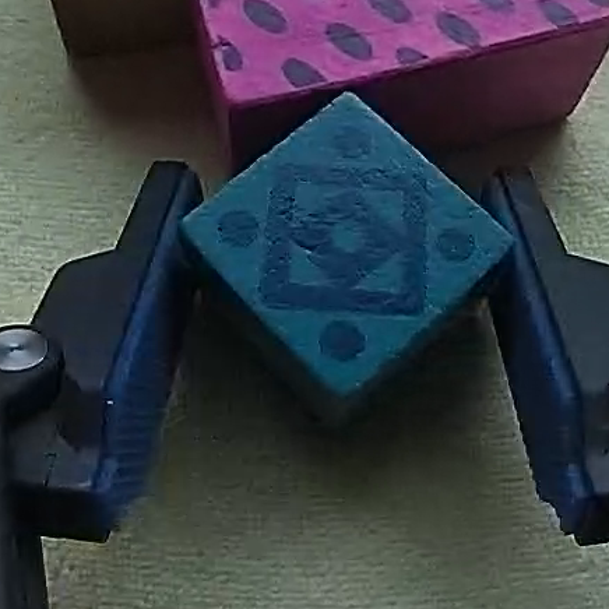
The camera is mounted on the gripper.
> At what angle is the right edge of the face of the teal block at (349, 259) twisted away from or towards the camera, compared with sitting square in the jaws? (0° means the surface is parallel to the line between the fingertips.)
2 degrees away
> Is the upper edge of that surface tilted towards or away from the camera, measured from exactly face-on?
Away
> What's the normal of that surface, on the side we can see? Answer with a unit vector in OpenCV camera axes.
[0.01, -0.25, -0.97]
